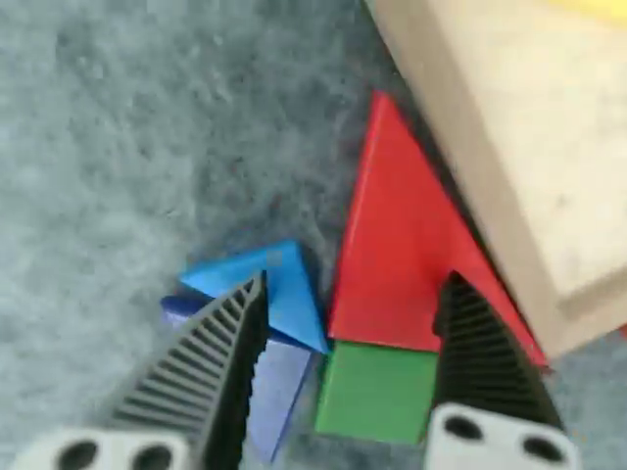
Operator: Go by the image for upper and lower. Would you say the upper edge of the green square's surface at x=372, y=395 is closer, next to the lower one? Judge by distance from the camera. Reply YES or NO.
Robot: YES
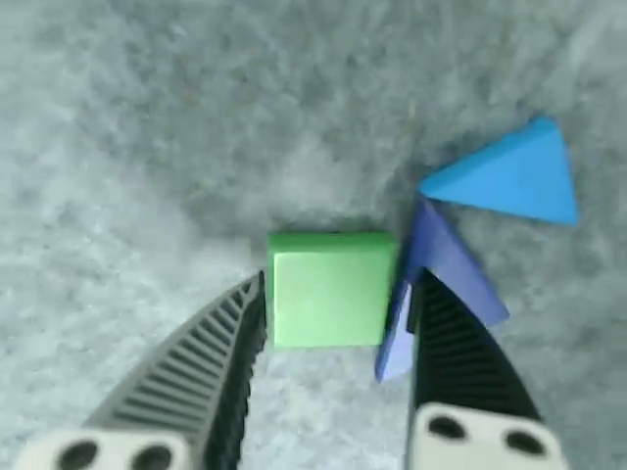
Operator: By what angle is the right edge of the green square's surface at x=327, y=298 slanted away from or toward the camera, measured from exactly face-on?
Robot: away by 9°
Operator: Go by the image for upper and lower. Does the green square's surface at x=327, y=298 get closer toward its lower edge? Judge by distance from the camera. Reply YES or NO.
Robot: NO
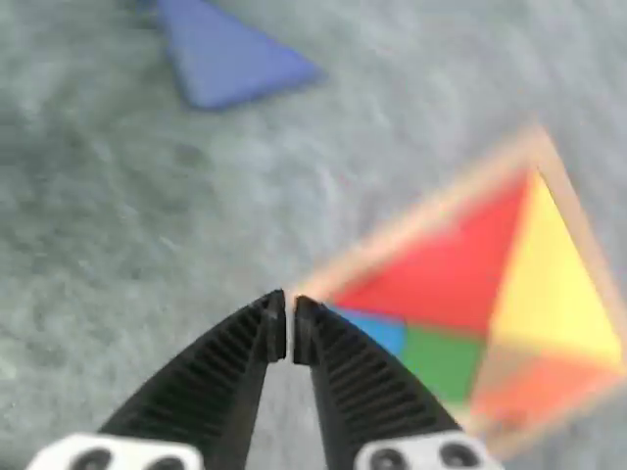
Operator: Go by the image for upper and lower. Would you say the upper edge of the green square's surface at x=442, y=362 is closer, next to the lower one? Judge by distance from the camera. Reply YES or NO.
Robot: YES
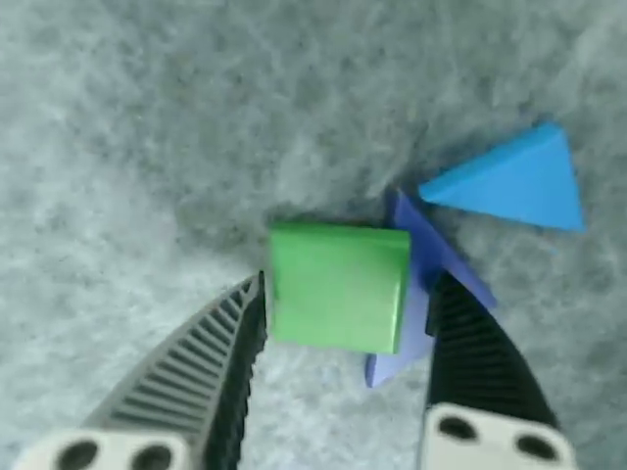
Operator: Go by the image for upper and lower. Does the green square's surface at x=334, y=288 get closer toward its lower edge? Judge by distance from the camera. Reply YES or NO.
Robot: NO
